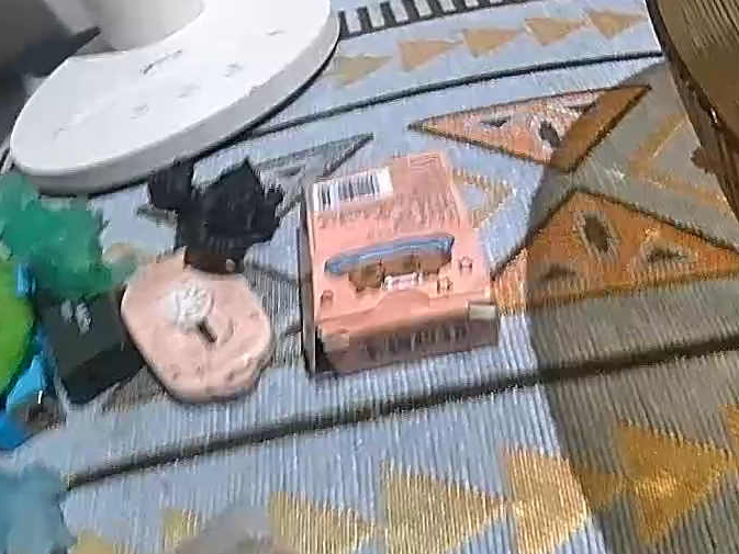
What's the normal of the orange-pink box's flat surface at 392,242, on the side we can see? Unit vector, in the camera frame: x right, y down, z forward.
[-0.21, -0.68, -0.71]
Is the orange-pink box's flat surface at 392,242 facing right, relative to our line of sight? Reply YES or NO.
NO
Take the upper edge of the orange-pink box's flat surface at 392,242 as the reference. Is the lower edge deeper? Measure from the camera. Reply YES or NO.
NO
